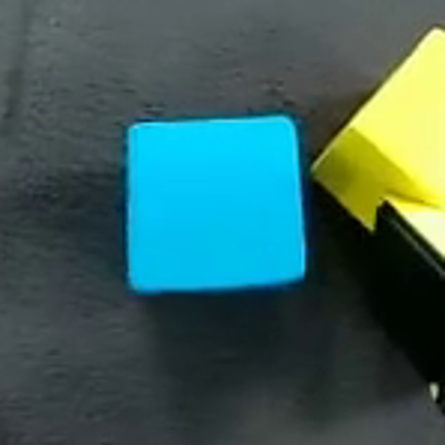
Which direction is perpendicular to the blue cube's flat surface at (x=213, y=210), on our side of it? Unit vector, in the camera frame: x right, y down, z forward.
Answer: (0.08, -0.11, -0.99)
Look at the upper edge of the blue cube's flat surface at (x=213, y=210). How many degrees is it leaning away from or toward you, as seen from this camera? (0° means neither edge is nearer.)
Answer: Away by 7°
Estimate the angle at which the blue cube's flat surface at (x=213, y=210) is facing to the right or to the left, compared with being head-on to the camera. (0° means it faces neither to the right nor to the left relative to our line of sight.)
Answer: Right by 4°
